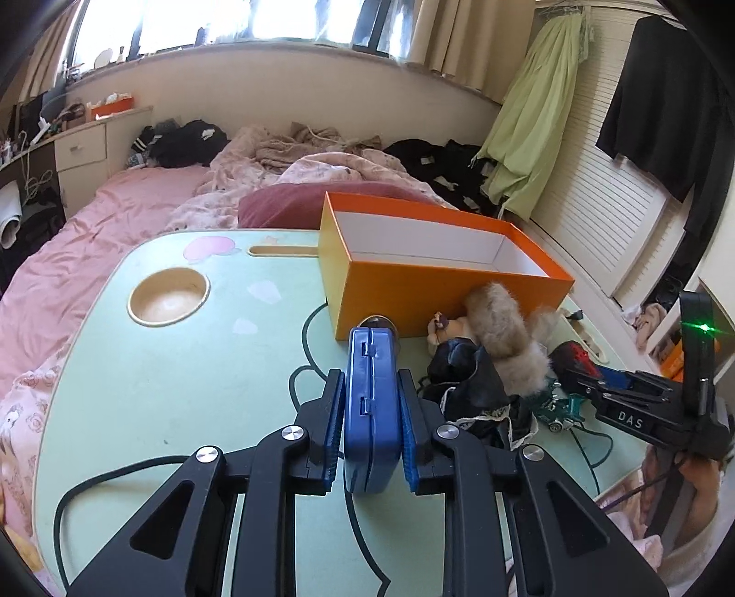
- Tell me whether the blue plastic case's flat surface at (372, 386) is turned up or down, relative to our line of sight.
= up
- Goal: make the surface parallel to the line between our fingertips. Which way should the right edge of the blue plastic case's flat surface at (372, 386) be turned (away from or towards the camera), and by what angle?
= turn it 2 degrees away from the camera
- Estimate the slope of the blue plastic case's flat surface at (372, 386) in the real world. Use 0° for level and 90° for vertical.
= 13 degrees
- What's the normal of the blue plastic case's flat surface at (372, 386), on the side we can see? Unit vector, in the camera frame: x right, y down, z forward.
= (-0.02, -0.82, -0.58)
